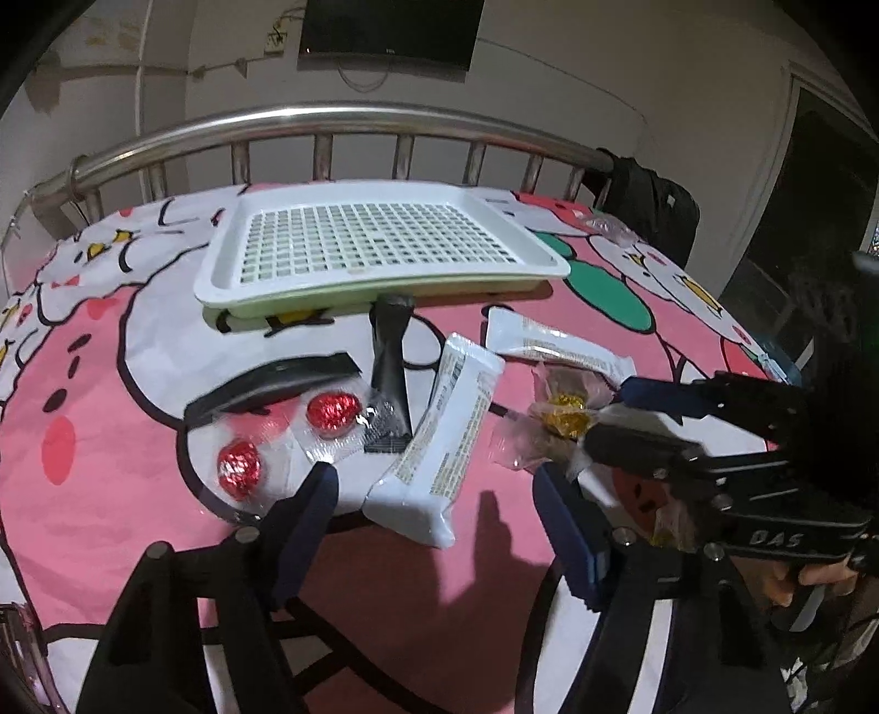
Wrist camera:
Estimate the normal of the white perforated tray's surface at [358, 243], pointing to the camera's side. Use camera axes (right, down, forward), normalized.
(0.18, -0.72, -0.67)
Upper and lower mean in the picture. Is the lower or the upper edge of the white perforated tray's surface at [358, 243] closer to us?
lower
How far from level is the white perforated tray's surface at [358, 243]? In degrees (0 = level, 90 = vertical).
0 degrees
